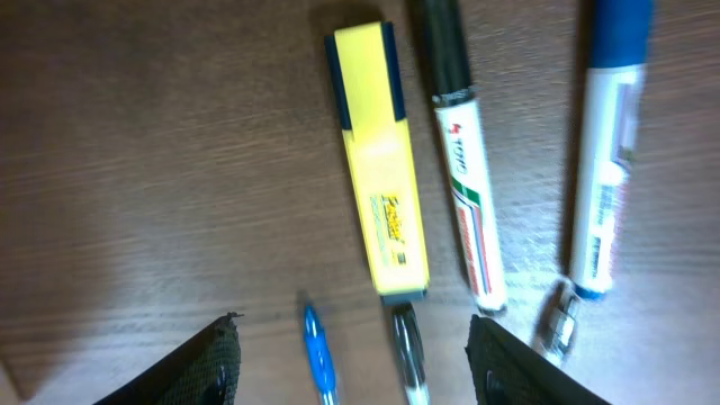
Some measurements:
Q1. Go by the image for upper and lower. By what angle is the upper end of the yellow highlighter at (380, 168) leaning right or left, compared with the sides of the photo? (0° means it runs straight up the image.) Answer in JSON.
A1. {"direction": "left", "degrees": 10}

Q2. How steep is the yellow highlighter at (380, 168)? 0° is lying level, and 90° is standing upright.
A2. 1 degree

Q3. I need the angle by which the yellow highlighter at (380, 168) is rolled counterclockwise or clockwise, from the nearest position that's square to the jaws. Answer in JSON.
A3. {"direction": "counterclockwise", "degrees": 12}

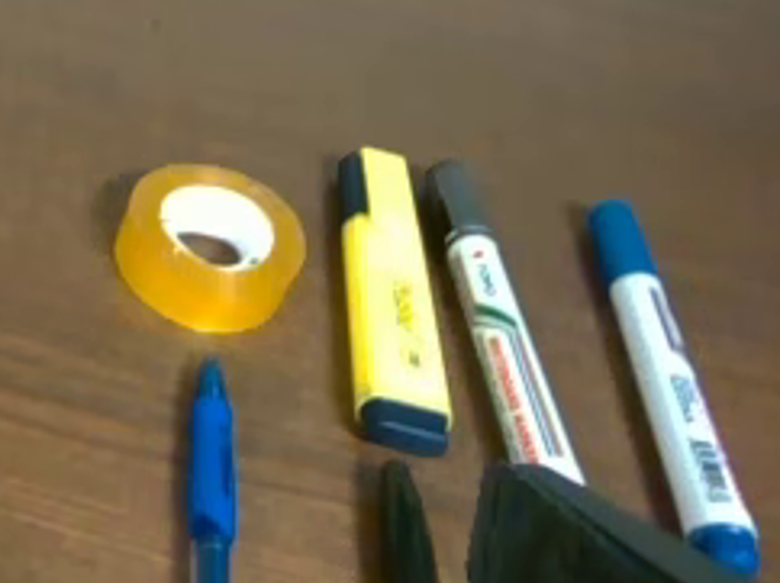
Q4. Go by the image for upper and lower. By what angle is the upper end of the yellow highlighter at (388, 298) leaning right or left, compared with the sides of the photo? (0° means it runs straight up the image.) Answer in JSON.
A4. {"direction": "left", "degrees": 7}

